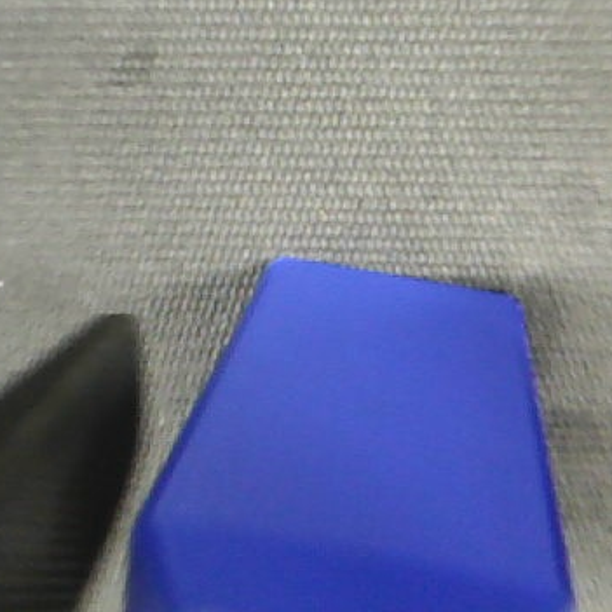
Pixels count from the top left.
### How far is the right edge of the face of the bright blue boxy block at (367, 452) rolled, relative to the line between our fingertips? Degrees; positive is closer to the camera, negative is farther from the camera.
-6

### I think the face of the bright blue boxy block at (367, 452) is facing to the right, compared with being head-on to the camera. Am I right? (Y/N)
Y

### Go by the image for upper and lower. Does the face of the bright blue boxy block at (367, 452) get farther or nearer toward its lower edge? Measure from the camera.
nearer

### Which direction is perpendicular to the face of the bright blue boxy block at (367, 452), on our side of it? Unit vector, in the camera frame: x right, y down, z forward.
[0.09, -0.89, -0.45]

